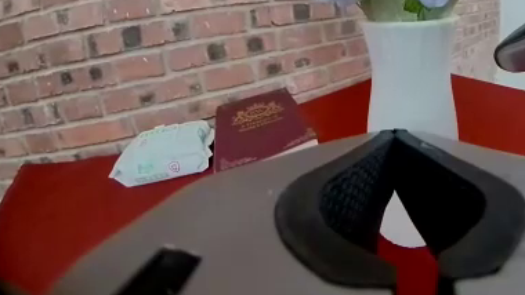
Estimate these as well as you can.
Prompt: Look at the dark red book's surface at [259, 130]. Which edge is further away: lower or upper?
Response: Upper.

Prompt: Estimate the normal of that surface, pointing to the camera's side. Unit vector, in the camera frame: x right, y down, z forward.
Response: x=-0.30, y=-0.76, z=-0.58

